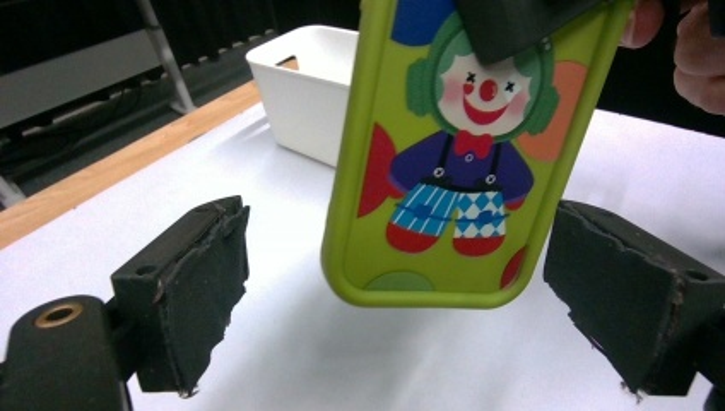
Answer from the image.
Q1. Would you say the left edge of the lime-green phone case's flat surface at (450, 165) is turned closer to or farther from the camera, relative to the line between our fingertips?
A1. Closer.

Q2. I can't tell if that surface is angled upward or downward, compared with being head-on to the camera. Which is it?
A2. Down.

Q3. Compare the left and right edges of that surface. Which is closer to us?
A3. Left.

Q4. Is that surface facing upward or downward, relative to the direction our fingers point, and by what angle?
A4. Down by 4°.

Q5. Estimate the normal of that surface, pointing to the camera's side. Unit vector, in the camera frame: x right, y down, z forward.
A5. x=0.22, y=0.35, z=-0.91

